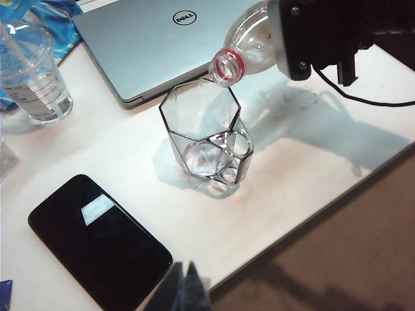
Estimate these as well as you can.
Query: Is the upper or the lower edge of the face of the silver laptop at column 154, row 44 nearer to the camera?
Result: the lower edge
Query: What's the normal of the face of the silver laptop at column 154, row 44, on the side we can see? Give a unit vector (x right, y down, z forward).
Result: [-0.03, -0.51, -0.86]
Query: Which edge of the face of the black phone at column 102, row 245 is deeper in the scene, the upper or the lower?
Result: the upper edge
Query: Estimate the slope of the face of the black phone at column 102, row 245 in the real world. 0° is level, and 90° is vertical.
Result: 1 degree
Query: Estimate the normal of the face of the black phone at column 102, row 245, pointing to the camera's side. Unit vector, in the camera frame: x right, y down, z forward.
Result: [-0.03, -0.50, -0.87]
